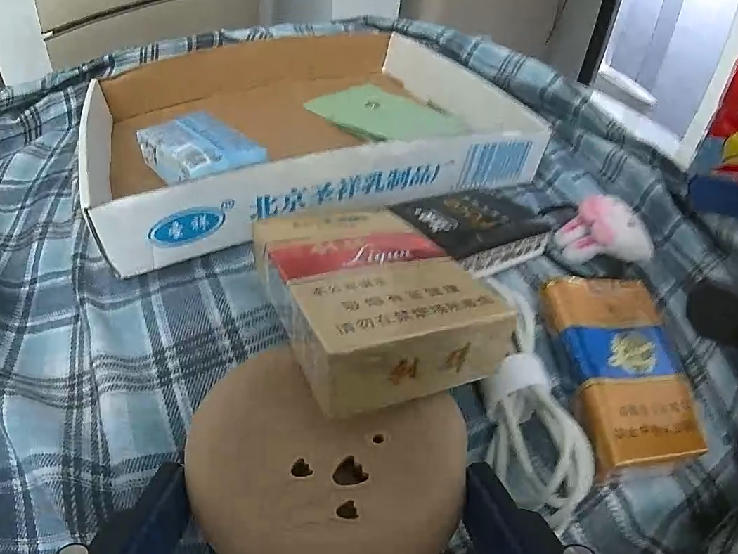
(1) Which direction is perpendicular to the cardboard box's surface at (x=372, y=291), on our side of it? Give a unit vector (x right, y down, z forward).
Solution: (0.09, -0.86, -0.50)
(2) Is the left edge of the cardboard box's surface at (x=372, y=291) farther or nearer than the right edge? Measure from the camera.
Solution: Nearer.
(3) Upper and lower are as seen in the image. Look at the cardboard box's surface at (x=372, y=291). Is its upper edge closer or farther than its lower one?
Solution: Farther.
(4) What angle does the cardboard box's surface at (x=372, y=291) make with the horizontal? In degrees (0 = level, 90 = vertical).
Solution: 16 degrees.
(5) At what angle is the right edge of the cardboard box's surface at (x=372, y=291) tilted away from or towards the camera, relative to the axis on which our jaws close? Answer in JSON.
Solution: {"direction": "away", "degrees": 1}
